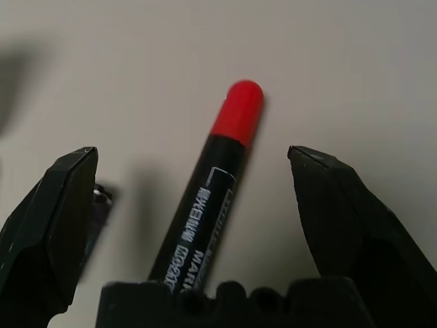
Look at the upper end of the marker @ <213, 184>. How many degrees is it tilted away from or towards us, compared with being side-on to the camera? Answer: away by 22°
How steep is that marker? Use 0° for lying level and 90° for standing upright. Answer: 2°
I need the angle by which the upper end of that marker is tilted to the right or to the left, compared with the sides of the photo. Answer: right by 21°
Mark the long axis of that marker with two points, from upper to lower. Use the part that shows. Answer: <253, 82> and <170, 292>
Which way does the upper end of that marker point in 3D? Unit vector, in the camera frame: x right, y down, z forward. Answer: (0.34, -0.86, 0.39)
